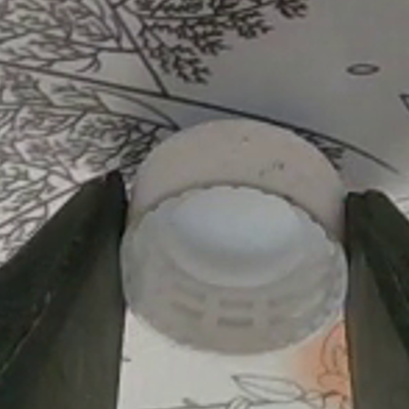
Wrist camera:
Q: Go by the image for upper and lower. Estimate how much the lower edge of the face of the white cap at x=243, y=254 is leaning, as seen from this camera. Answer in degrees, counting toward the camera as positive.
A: -20
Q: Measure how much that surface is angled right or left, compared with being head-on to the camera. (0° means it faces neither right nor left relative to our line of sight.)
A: 0°
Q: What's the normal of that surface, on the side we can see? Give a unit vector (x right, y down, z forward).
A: [-0.03, 0.29, -0.96]
